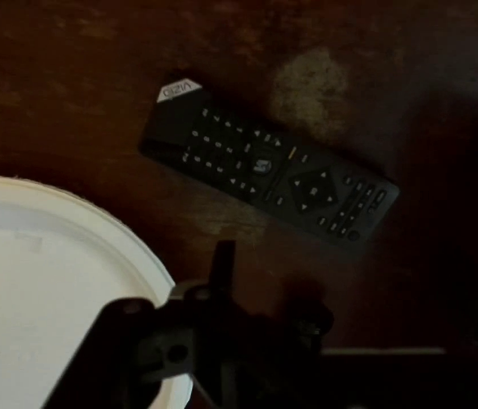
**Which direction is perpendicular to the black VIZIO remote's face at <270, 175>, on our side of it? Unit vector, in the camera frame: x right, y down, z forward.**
x=-0.03, y=0.46, z=-0.89

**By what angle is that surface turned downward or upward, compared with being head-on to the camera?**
Down by 24°.

